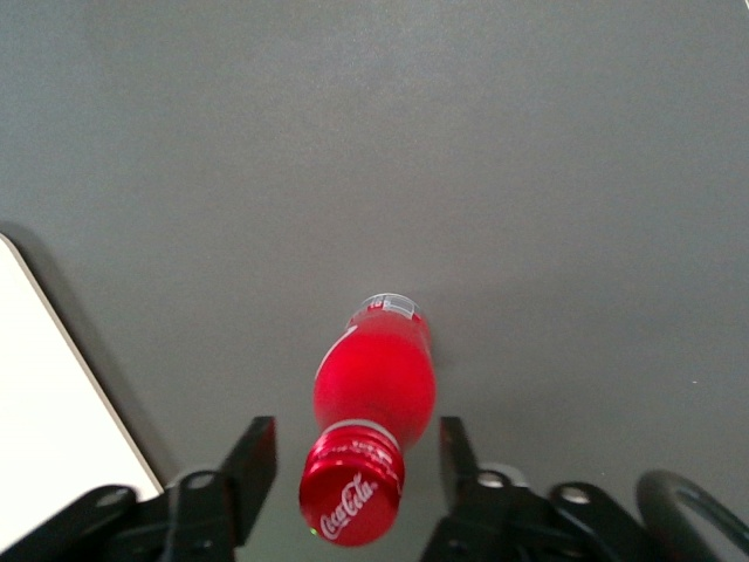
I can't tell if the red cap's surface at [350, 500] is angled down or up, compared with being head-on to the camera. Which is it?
down
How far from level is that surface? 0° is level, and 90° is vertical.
4°
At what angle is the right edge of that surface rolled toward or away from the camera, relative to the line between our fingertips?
away from the camera by 1°
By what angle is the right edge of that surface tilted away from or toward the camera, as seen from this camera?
toward the camera by 3°
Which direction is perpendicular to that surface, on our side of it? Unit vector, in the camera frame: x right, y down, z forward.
[0.01, 0.08, -1.00]
